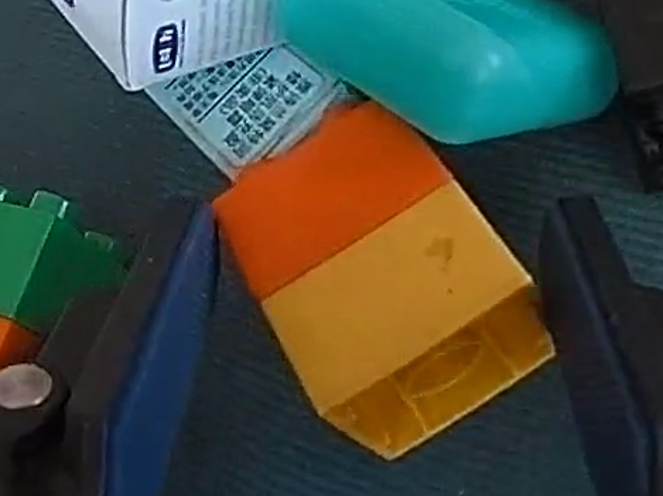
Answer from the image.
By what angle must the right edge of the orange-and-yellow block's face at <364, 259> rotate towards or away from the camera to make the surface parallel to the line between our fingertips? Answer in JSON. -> {"turn": "away", "degrees": 15}
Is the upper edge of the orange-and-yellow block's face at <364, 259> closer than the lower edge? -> no
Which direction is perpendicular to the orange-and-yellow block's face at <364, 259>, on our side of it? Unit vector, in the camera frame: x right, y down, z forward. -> [-0.30, -0.35, -0.88]
